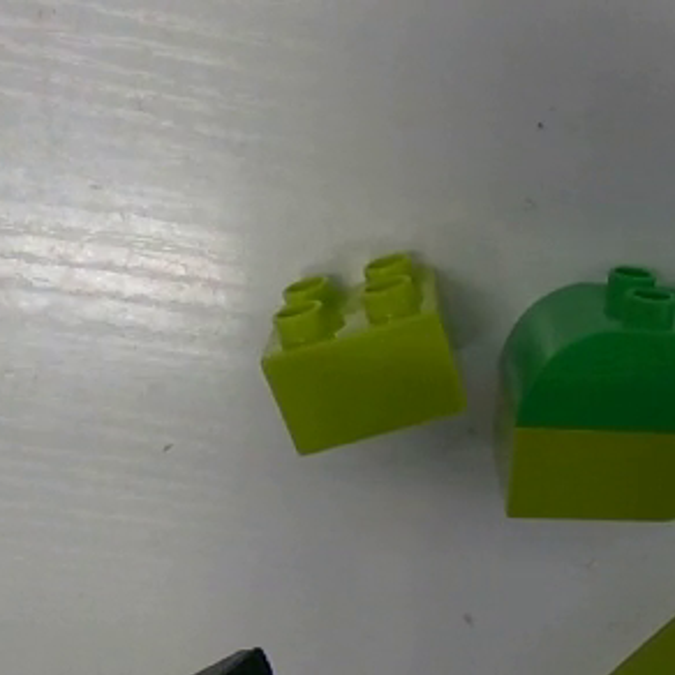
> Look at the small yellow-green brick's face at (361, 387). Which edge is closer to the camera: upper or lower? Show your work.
Normal (right, down, forward): [-0.07, 0.29, -0.95]
Result: Upper.
